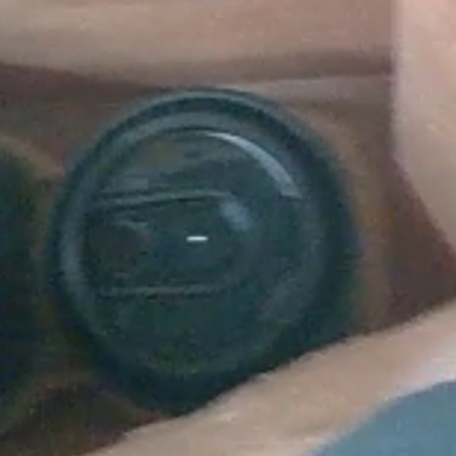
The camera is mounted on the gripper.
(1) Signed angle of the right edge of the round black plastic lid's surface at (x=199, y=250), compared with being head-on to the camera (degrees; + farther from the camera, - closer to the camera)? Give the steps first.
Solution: Normal (right, down, forward): [-0.12, -0.15, -0.98]
Result: -8
